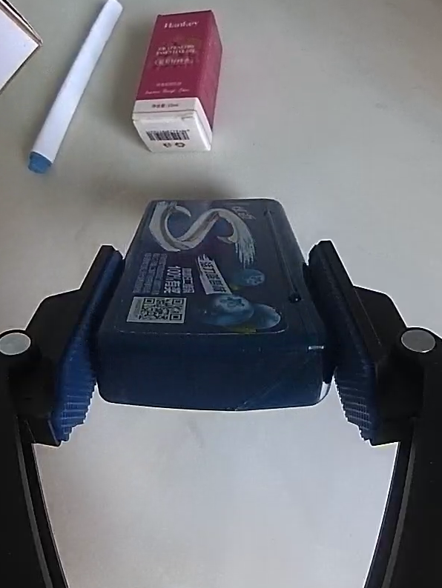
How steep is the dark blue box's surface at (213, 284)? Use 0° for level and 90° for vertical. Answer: 43 deg
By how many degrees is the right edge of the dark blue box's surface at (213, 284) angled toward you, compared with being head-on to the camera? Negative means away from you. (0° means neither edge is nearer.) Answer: 0
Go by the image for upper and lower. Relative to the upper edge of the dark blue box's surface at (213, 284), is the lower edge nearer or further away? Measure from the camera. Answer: nearer
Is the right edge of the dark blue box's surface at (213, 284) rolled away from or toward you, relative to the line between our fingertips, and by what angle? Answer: 0 deg
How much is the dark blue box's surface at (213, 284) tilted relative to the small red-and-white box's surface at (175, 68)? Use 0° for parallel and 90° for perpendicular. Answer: 43 deg
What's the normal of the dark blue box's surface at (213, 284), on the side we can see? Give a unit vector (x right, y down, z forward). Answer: [0.01, -0.83, -0.56]
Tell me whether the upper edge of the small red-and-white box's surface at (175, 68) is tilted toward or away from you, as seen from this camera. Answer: away
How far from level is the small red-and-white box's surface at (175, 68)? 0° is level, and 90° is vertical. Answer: 0 deg
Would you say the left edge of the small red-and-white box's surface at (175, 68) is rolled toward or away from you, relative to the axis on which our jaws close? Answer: away
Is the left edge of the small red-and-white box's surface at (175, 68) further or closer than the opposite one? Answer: further
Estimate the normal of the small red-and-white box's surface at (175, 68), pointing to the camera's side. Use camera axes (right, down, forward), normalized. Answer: [-0.16, -0.23, -0.96]
